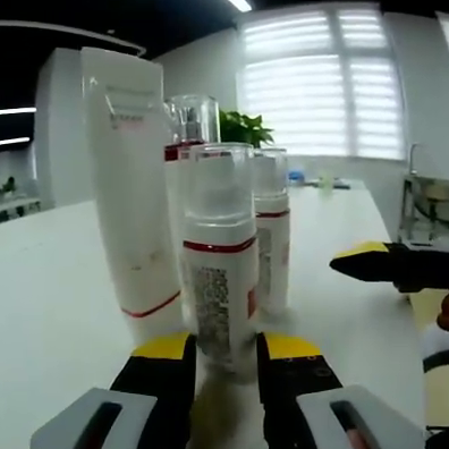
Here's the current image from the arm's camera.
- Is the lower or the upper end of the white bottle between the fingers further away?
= The lower end.
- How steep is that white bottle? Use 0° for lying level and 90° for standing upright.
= 89 degrees.
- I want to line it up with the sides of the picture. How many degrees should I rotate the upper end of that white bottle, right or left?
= Turn it 2 degrees right.
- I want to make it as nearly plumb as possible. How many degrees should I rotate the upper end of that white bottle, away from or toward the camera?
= 0 degrees.
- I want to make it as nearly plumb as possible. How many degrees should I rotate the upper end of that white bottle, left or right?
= Turn it 1 degree left.
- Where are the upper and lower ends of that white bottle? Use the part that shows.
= (218, 143) and (224, 372)
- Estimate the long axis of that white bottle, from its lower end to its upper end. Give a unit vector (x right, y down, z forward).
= [-0.02, -0.97, -0.25]
